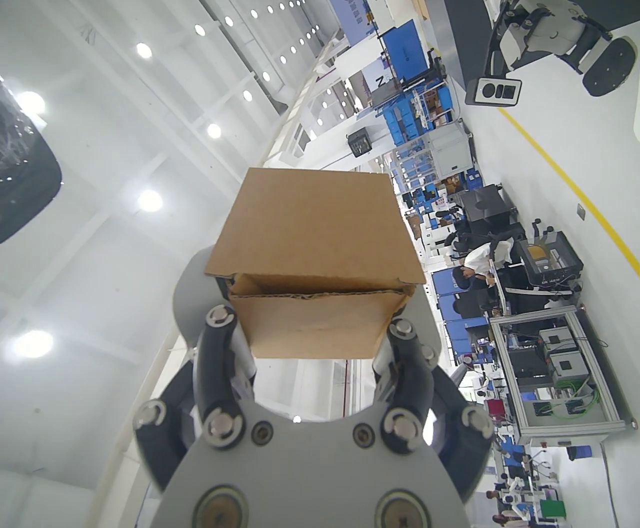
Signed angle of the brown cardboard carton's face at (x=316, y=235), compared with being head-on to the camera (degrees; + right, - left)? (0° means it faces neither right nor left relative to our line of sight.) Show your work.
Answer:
Normal (right, down, forward): x=0.04, y=-0.61, z=-0.79
Result: 2
